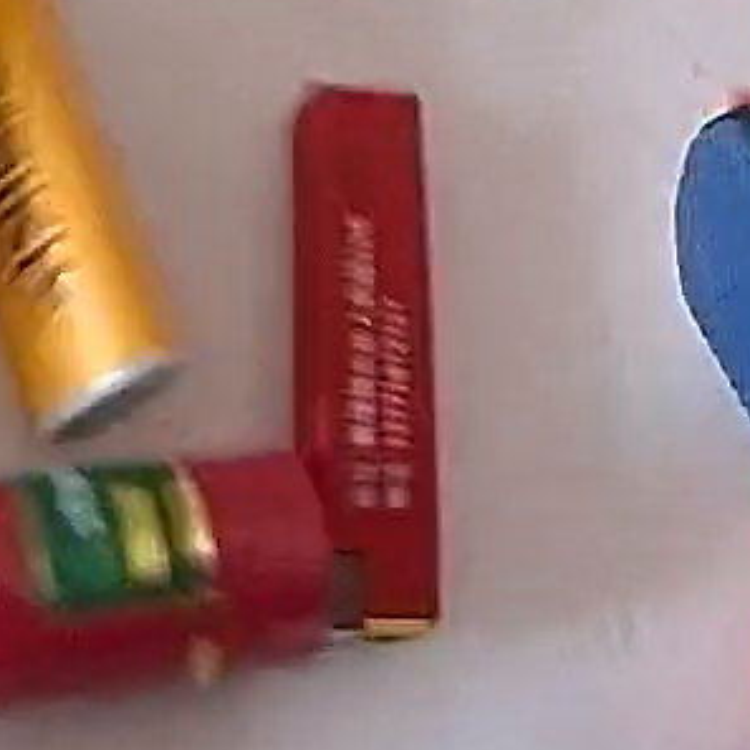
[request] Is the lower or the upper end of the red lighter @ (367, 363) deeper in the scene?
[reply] upper
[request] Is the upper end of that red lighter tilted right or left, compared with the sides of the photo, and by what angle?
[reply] left by 4°
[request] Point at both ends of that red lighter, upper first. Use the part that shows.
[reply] (344, 84) and (383, 641)
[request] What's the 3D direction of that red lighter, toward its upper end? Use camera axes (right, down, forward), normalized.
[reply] x=-0.08, y=-0.95, z=0.30
